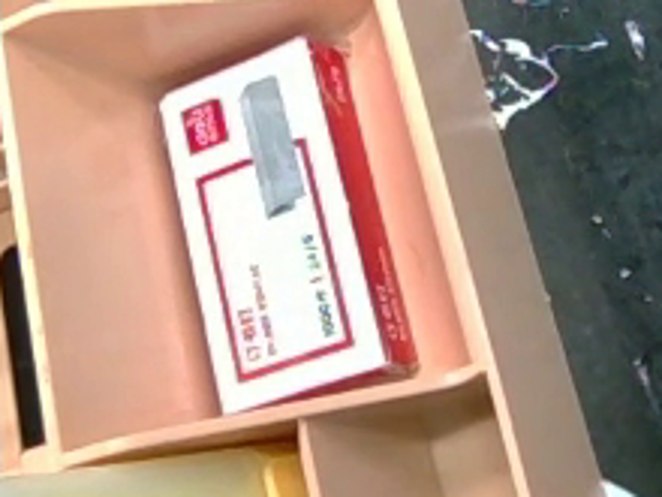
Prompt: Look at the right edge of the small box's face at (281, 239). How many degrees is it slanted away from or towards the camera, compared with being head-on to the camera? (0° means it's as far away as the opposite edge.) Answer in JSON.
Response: {"direction": "towards", "degrees": 29}

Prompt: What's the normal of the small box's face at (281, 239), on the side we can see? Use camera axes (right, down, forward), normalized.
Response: x=-0.45, y=-0.09, z=-0.89

